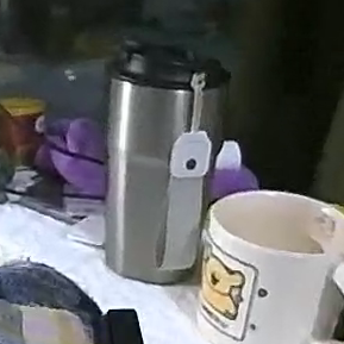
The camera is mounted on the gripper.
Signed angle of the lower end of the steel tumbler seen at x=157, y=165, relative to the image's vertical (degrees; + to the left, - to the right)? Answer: 6
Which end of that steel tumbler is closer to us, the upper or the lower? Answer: the upper end
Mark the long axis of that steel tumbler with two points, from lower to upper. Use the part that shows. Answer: x=145, y=283 and x=168, y=47
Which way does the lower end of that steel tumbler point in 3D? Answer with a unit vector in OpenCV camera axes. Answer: [-0.10, 0.93, 0.34]
